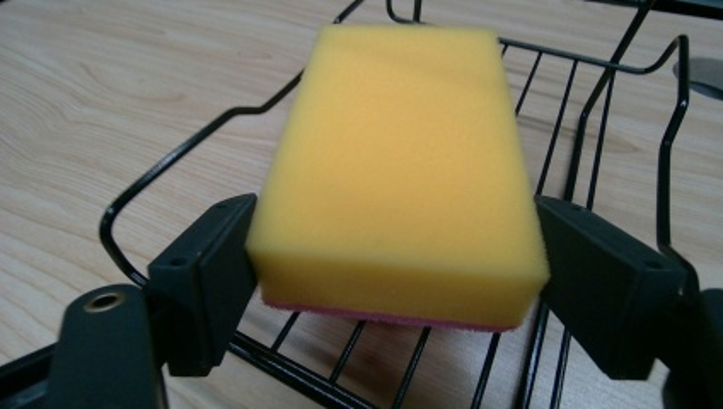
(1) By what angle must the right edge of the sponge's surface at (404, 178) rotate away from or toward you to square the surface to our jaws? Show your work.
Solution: Normal (right, down, forward): [0.00, -0.56, -0.83]
Line between the fingertips: [1.00, 0.01, 0.01]
Result: Turn it away from me by 1 deg
